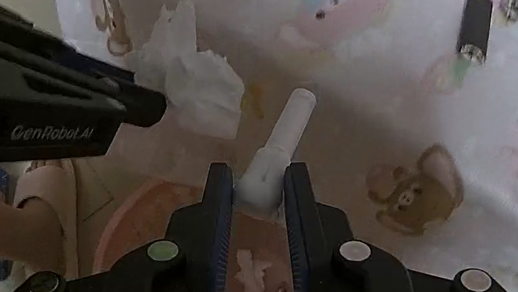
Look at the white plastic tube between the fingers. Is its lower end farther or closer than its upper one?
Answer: Closer.
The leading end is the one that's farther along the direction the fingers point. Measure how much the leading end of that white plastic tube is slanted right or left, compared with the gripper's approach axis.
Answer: Right by 23 degrees.
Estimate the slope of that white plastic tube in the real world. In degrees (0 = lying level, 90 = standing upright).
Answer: 9 degrees.
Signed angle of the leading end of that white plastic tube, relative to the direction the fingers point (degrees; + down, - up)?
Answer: -29
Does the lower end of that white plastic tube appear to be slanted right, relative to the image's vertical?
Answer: No.
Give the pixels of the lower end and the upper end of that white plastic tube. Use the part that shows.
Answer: (253, 214) and (304, 88)
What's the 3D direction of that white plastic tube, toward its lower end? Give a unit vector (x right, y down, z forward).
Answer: x=-0.35, y=0.76, z=-0.54
